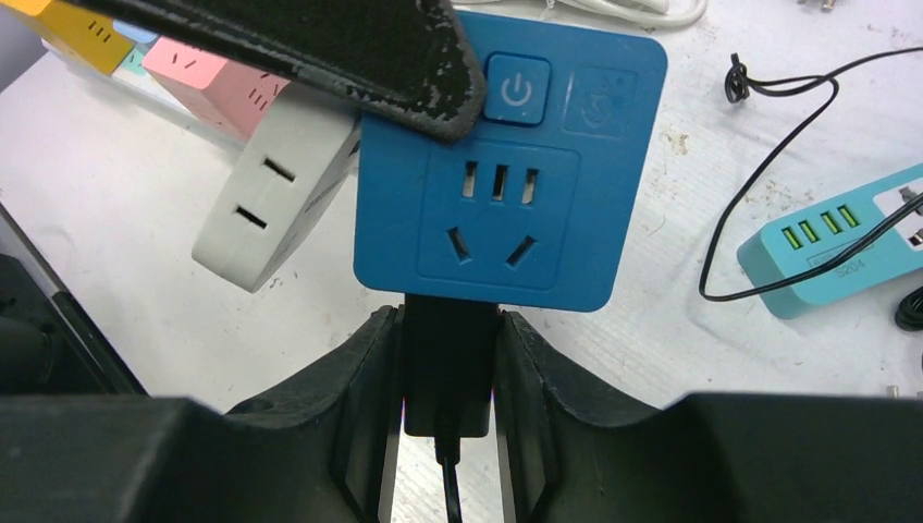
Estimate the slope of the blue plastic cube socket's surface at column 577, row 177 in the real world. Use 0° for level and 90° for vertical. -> 37°
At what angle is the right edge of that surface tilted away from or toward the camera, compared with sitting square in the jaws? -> 0°
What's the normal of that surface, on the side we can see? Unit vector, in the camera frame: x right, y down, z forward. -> (0.00, 0.29, -0.96)
